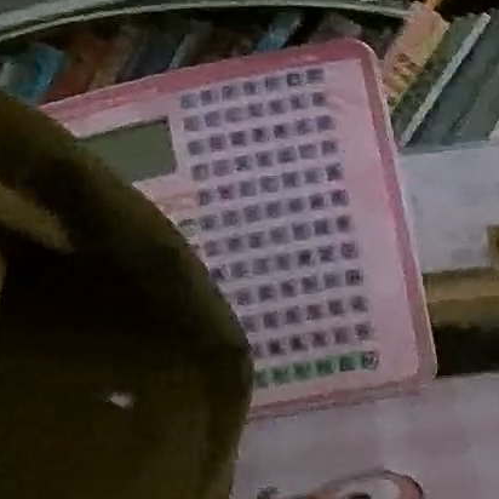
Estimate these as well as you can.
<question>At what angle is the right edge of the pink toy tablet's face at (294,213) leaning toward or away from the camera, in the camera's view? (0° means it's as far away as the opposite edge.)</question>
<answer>toward the camera by 4°</answer>
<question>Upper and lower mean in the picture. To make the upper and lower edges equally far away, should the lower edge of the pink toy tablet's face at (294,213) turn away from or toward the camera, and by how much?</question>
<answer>turn it away from the camera by 15°</answer>
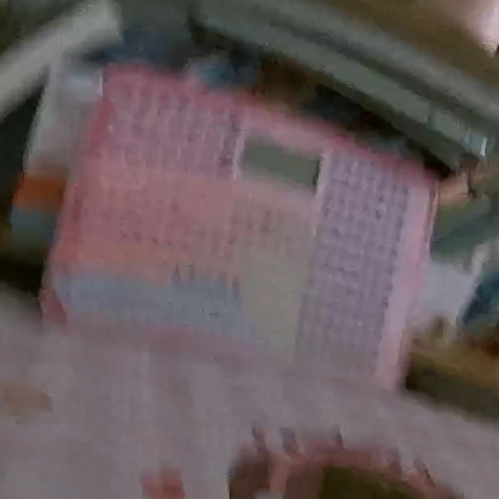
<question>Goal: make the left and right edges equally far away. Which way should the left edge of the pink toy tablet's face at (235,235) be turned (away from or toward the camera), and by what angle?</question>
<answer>turn it away from the camera by 20°</answer>
